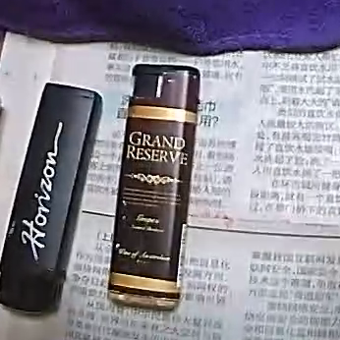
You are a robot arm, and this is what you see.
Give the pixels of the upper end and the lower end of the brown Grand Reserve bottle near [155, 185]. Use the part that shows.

[171, 63] and [141, 306]

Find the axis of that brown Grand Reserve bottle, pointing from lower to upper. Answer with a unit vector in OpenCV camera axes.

(0.12, -0.99, 0.12)

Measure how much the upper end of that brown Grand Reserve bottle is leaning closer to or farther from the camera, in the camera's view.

6 degrees farther

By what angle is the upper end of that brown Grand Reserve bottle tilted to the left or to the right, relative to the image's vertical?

7 degrees right

